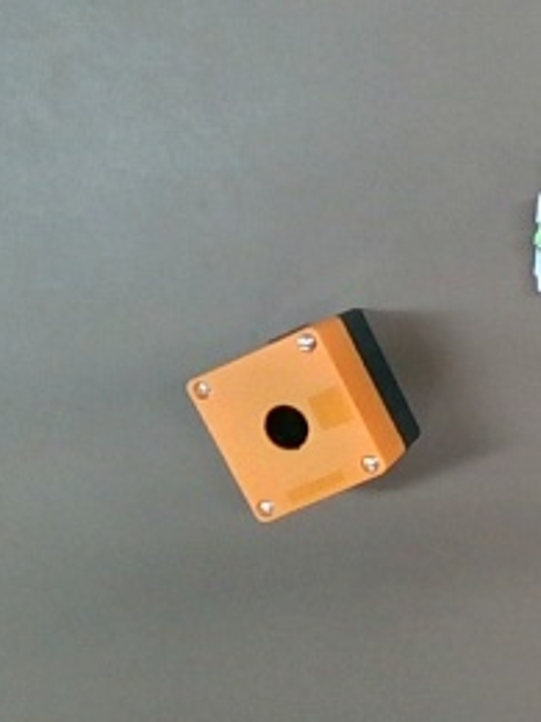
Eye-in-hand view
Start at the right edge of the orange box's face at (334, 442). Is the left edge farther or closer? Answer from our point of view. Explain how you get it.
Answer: Normal (right, down, forward): (-0.37, 0.20, -0.91)
Result: Farther
